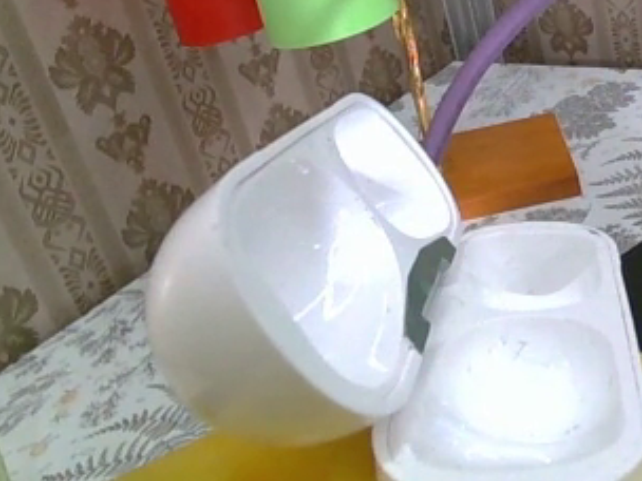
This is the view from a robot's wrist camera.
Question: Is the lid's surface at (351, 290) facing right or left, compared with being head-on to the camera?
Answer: Right.

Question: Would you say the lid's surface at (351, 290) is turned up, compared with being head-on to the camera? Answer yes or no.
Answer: Yes.

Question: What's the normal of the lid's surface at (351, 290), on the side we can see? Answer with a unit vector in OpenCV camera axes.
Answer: [0.60, -0.67, -0.44]

